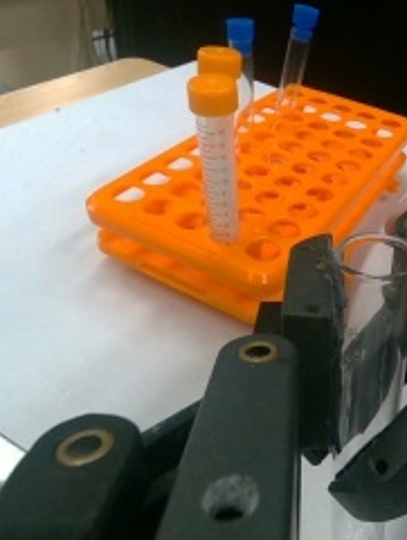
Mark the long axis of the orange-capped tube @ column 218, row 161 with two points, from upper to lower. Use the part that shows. column 212, row 75 and column 224, row 242
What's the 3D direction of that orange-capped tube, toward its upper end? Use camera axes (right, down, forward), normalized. [-0.09, -0.72, -0.69]
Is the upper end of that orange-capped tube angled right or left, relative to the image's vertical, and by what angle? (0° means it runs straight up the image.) 4 degrees left.
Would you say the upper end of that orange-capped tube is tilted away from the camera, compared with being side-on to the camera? No.
